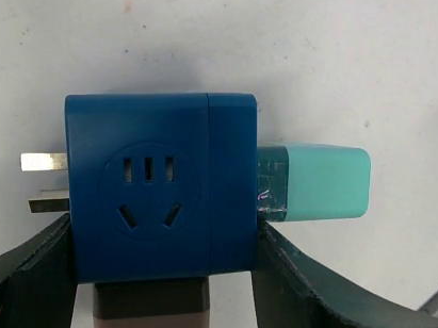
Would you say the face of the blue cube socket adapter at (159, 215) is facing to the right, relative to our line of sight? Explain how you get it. Normal (right, down, forward): [0.31, 0.08, -0.95]
Result: yep
